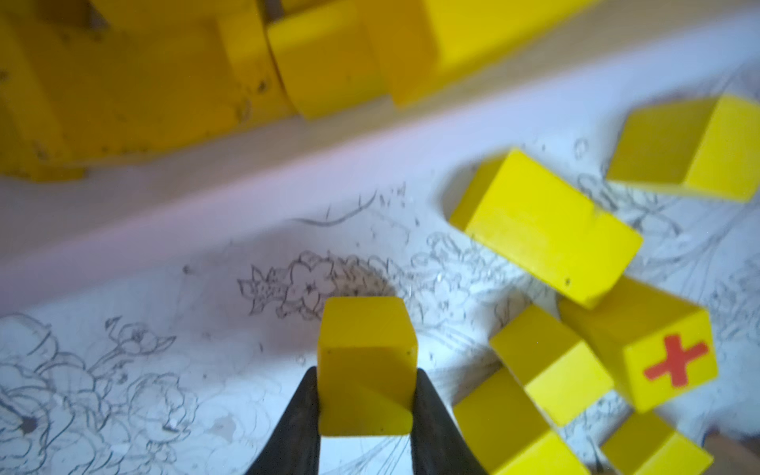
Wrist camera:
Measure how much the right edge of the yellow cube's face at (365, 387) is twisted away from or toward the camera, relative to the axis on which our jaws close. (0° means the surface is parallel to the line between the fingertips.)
Away by 3 deg
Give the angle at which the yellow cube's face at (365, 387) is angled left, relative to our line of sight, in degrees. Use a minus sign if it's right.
-3
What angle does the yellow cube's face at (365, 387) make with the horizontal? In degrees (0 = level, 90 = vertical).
2 deg
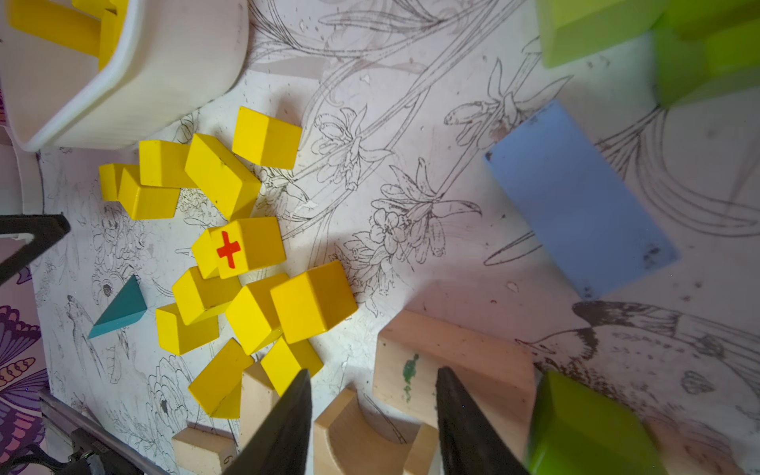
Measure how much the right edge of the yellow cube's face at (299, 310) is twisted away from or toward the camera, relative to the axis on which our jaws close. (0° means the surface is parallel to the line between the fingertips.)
Toward by 27 deg
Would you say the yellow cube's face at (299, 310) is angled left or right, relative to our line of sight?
Left
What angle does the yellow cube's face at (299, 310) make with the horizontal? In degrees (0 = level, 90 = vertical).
1 deg
